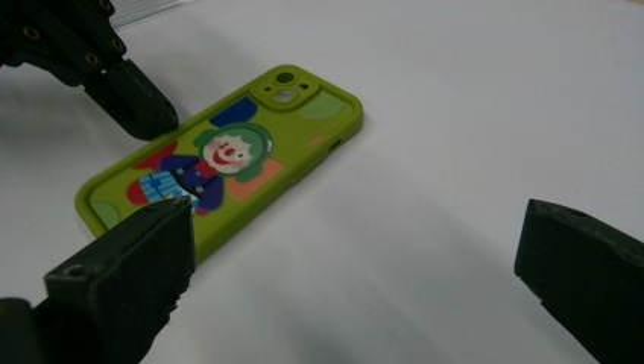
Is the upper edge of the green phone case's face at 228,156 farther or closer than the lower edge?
Farther

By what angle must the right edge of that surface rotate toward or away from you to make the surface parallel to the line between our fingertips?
Turn it away from me by 2 degrees

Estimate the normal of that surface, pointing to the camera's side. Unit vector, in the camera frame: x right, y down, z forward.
[-0.03, -0.60, -0.80]

